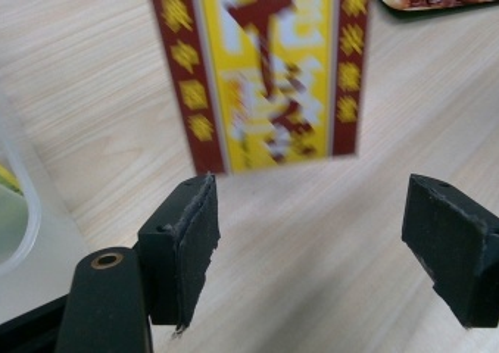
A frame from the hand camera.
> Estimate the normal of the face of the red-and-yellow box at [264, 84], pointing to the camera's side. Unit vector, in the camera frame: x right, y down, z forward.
(0.03, 0.48, -0.88)
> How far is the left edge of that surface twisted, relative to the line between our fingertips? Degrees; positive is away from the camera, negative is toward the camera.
-7
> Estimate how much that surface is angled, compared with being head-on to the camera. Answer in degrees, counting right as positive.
4
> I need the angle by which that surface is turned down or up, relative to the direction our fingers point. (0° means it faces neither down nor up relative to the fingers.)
Down by 11 deg
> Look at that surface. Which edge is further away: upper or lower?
Lower
